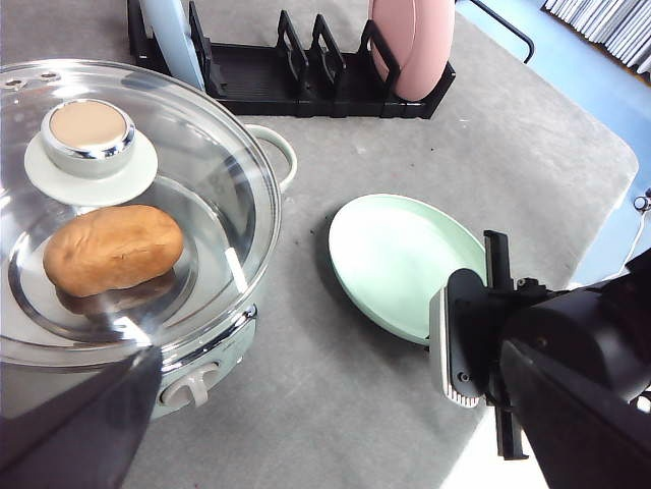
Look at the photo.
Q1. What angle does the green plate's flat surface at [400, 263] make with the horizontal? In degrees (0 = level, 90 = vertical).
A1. 0 degrees

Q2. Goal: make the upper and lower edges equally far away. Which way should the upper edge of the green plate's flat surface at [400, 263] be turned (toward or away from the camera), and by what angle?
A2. Turn it toward the camera by 34 degrees

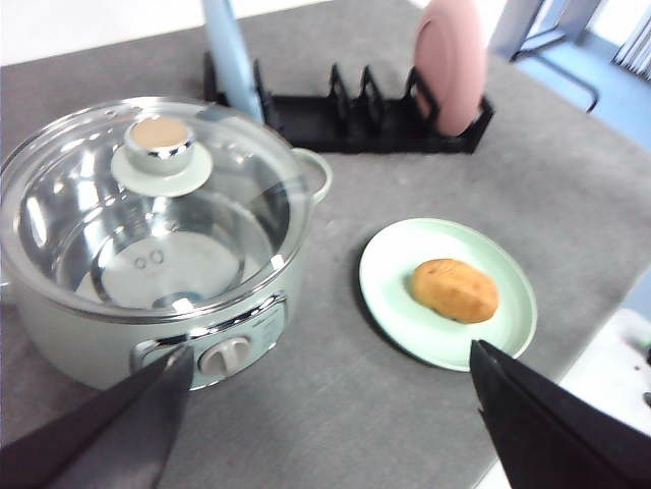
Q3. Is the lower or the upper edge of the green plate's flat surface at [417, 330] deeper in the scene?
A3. Upper

